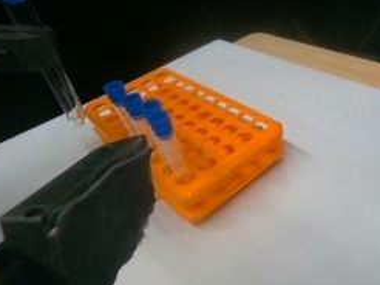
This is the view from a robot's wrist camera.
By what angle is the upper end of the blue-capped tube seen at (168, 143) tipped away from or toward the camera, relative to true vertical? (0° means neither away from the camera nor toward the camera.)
toward by 4 degrees
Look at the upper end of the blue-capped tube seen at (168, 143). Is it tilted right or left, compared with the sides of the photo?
left
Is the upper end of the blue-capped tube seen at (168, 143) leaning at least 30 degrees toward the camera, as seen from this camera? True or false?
true
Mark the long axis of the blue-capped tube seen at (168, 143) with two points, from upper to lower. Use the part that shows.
(155, 111) and (180, 175)
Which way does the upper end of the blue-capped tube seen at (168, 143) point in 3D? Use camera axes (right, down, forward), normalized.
x=-0.24, y=-0.74, z=-0.62
